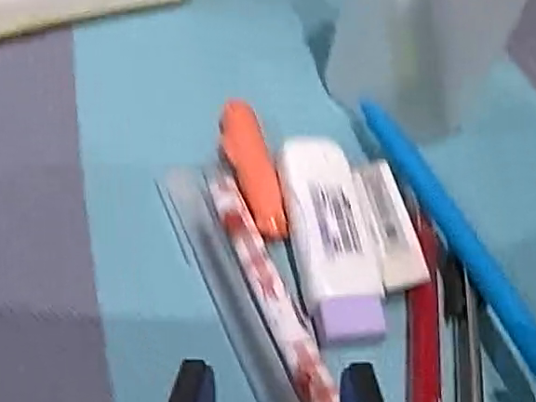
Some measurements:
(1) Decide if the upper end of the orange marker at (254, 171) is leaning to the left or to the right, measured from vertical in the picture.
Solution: left
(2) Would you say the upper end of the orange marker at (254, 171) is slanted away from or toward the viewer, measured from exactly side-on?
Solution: away
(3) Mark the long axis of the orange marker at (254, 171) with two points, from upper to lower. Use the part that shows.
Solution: (230, 99) and (277, 242)
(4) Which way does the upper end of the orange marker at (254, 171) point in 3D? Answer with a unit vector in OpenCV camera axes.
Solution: [-0.25, -0.75, 0.62]
